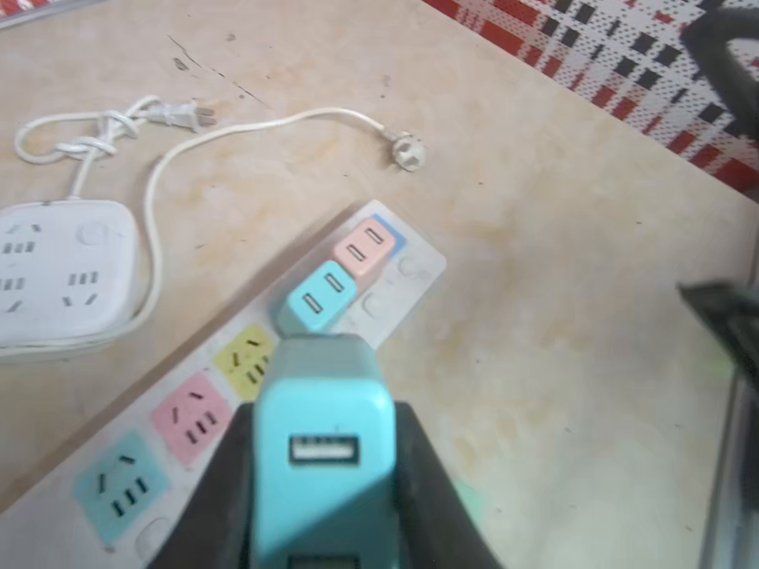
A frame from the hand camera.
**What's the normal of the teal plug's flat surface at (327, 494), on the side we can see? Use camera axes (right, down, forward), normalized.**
[0.13, 0.10, -0.99]

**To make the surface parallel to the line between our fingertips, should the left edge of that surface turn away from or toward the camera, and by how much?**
Turn it toward the camera by 1 deg

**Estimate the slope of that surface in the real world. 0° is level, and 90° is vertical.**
35 deg

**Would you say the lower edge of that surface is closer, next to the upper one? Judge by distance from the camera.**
No

